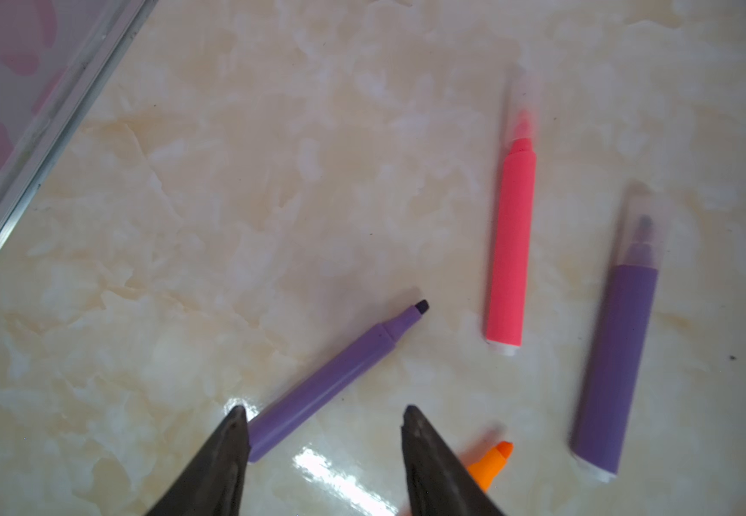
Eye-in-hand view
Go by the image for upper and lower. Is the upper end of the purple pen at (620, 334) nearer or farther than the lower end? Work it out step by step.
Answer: Ends: upper (651, 194); lower (590, 474)
Axis, lower to upper (right, down, forward): [0.31, -0.94, 0.16]
Result: Farther
